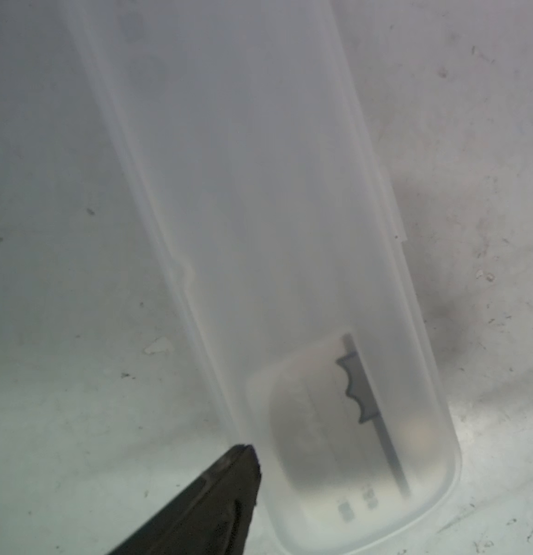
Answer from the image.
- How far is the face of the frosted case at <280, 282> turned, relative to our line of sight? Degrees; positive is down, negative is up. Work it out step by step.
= Normal (right, down, forward): x=-0.20, y=0.08, z=-0.98
Result: 6
